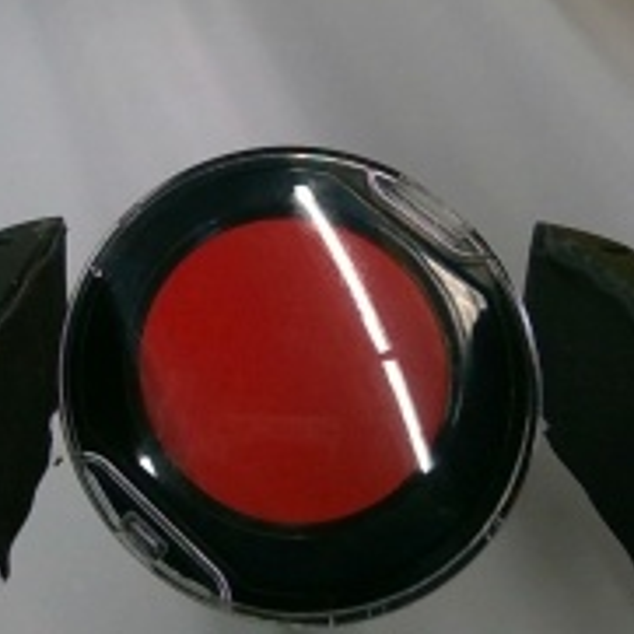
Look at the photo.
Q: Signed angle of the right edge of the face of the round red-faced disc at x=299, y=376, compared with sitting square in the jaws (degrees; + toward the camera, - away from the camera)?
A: 1
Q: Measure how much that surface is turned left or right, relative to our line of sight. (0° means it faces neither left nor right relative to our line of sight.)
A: 5° right
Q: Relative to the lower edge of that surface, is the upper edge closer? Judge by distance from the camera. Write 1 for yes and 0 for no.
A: 0
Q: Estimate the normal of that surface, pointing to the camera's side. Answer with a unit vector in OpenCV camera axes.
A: (0.11, -0.26, -0.96)
